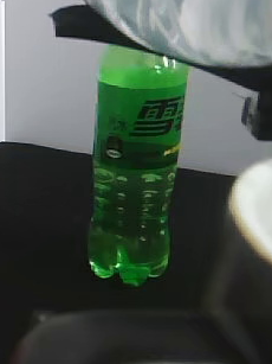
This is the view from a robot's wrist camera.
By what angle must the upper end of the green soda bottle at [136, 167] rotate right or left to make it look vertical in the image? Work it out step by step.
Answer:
Ends: upper [142, 46]; lower [130, 285]
Result: turn it 3° left
